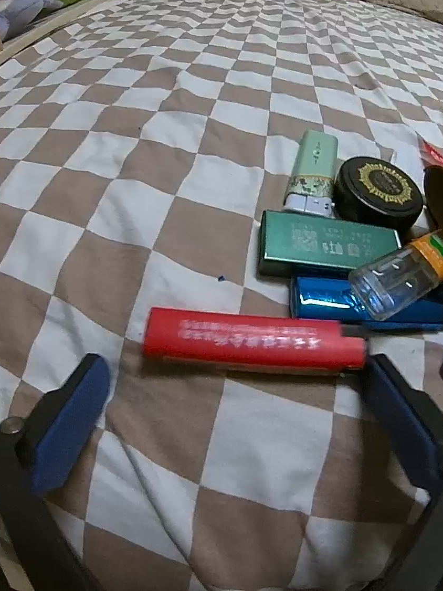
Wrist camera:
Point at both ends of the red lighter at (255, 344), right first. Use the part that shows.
(365, 354) and (145, 328)
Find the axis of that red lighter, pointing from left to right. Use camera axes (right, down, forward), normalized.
x=0.99, y=0.13, z=-0.05
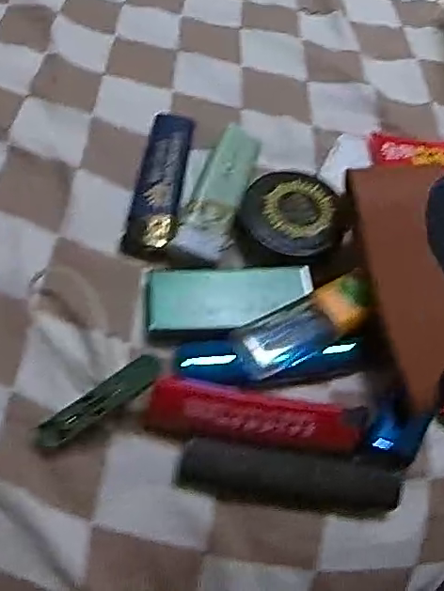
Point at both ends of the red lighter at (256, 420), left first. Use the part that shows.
(149, 397) and (364, 434)
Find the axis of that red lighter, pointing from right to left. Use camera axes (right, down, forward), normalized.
x=-0.97, y=-0.23, z=-0.04
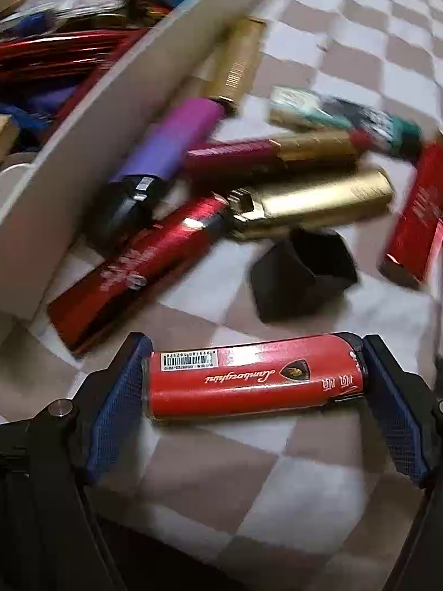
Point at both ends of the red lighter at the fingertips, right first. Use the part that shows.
(364, 361) and (141, 390)
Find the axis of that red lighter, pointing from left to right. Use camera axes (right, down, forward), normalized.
x=0.99, y=-0.11, z=-0.01
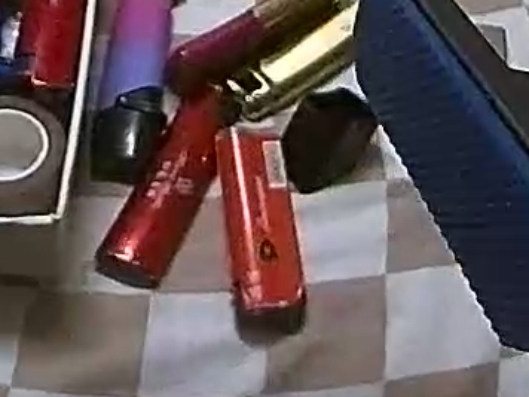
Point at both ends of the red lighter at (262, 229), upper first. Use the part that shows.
(247, 125) and (275, 332)
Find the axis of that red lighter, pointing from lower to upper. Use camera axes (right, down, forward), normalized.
x=-0.16, y=-0.89, z=0.42
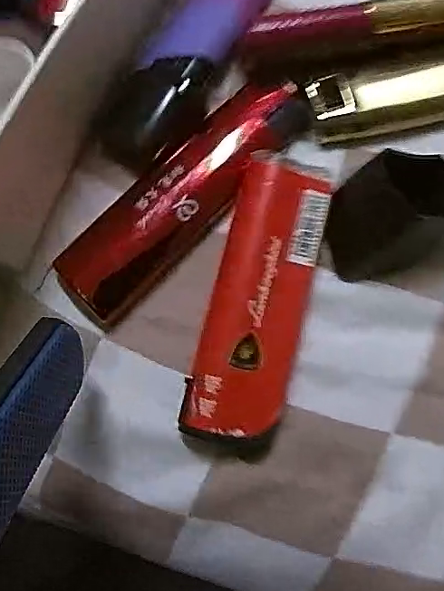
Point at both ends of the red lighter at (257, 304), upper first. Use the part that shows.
(295, 160) and (221, 446)
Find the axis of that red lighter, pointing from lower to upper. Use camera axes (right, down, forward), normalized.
x=0.26, y=-0.96, z=0.07
